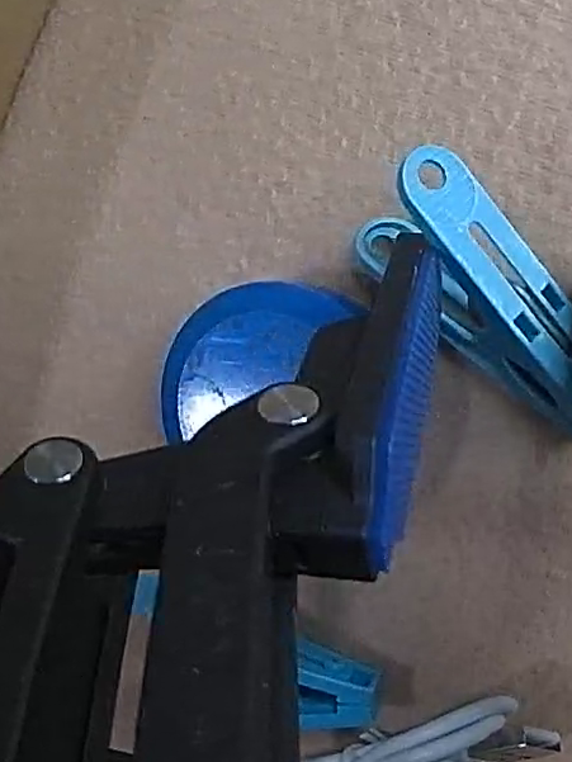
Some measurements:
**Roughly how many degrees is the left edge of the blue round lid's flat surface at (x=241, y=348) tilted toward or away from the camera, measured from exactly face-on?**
Away from the camera by 30 degrees.

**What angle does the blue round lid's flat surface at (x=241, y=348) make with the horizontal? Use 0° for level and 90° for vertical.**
2 degrees.

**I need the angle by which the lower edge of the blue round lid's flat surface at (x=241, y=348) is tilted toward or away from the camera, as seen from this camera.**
Away from the camera by 1 degree.

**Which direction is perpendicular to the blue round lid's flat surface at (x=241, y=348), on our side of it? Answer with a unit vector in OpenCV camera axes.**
(-0.45, 0.07, -0.89)

